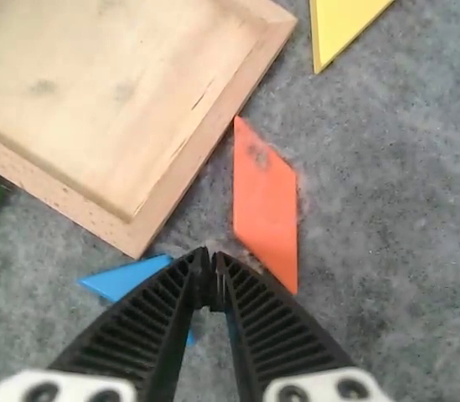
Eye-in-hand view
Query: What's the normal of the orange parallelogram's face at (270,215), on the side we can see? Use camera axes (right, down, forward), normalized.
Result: x=-0.01, y=-0.06, z=-1.00
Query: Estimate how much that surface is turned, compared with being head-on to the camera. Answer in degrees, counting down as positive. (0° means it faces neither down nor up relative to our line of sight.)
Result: -1
